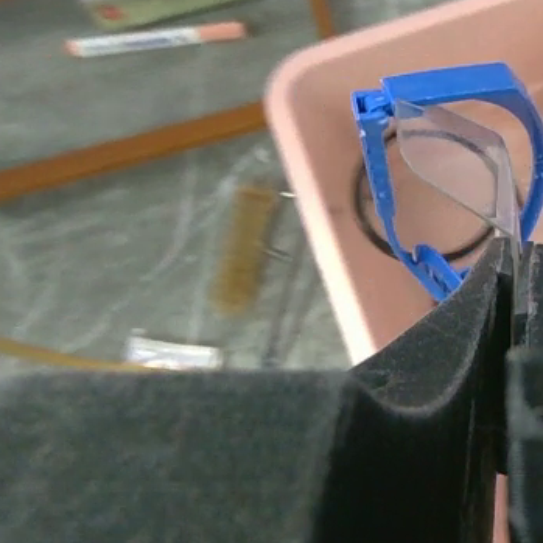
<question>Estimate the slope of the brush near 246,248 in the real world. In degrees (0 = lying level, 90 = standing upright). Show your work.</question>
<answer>Ends: upper 259,184; lower 232,314
Axis, lower to upper (right, down, forward): (0.15, -0.96, 0.22)
Up: (-0.27, -0.24, -0.93)
Result: 0 deg</answer>
